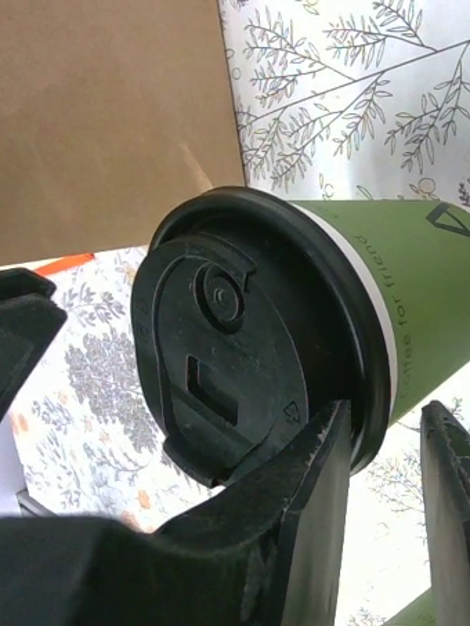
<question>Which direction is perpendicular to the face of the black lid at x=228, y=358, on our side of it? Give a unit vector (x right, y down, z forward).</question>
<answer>[-0.74, 0.28, -0.61]</answer>
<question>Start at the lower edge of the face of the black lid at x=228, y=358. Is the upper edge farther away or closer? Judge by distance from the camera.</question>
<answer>Closer.</answer>
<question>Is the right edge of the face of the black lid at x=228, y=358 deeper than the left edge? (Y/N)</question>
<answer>N</answer>
